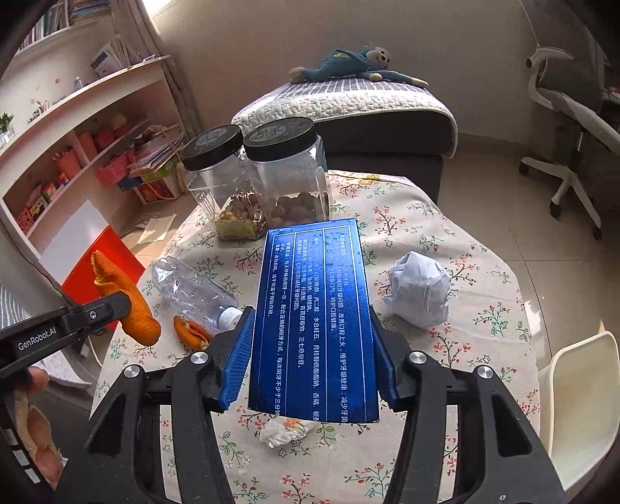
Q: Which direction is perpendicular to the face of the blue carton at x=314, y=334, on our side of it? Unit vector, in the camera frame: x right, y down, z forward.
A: [-0.25, -0.59, -0.76]
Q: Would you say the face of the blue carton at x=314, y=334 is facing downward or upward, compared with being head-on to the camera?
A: Up.
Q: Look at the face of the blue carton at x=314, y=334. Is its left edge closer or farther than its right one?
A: Farther.
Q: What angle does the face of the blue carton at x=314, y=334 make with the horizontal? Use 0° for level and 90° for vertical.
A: 6 degrees.
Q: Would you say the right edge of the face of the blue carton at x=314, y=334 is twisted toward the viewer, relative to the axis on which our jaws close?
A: Yep.
